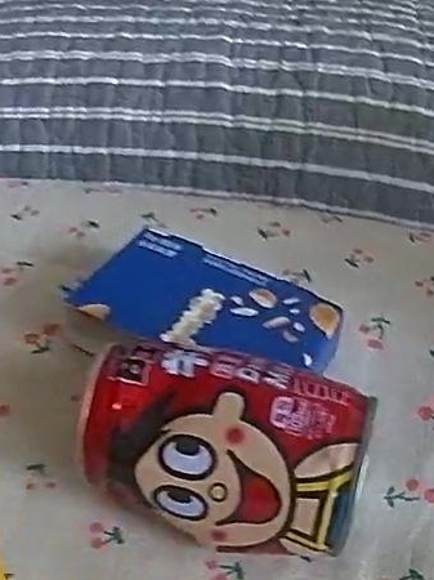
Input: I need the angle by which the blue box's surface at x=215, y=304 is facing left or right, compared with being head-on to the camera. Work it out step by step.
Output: Normal (right, down, forward): (0.04, -0.76, -0.65)
Result: 3 degrees right
